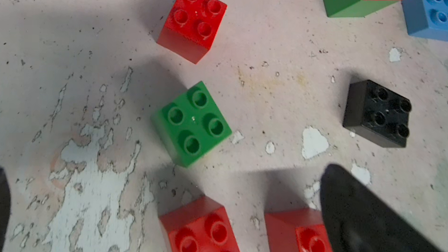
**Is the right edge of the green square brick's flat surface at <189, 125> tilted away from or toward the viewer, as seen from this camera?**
away

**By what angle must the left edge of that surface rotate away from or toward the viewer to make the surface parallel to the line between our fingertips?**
turn it away from the viewer by 9 deg

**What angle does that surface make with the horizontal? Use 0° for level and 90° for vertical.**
2 deg

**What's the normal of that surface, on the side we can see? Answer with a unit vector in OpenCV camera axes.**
x=0.31, y=-0.03, z=-0.95

